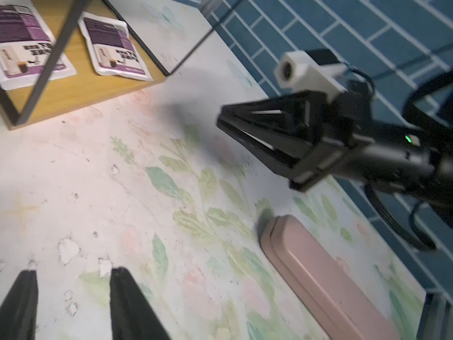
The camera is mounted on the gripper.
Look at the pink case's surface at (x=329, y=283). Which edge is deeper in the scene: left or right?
the right edge
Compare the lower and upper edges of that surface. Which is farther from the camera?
the upper edge
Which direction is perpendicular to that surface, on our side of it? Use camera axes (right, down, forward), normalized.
(0.75, -0.45, -0.48)
